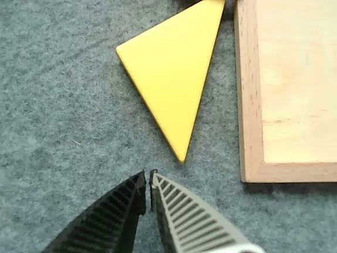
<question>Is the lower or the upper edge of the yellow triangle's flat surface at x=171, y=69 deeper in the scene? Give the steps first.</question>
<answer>Normal (right, down, forward): x=0.05, y=-0.16, z=-0.99
Result: the upper edge</answer>
